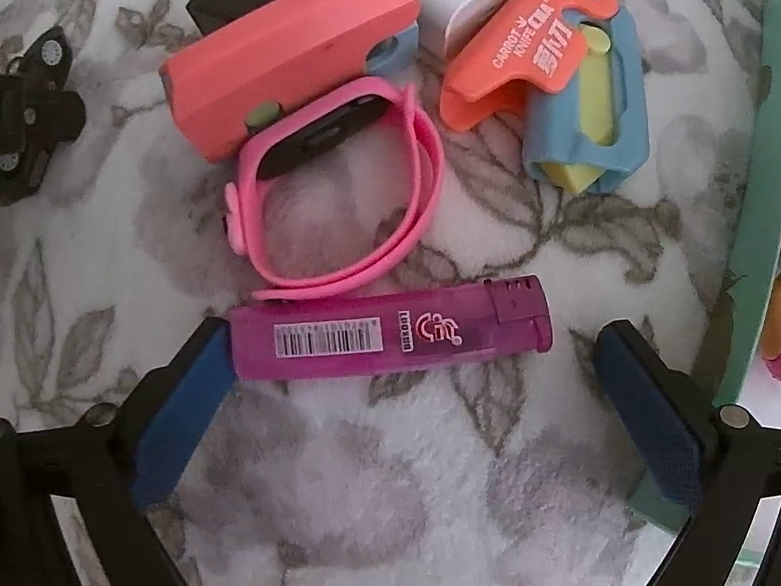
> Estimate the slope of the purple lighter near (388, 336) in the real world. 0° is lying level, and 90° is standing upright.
2 degrees
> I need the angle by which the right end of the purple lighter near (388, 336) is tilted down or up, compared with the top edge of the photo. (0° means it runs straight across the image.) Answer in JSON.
{"direction": "up", "degrees": 7}
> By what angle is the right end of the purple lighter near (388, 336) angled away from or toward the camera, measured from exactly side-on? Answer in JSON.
{"direction": "toward", "degrees": 5}
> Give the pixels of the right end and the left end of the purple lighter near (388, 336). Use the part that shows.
(550, 309) and (225, 349)
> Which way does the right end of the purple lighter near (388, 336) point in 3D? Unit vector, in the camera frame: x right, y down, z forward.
x=0.99, y=-0.13, z=-0.05
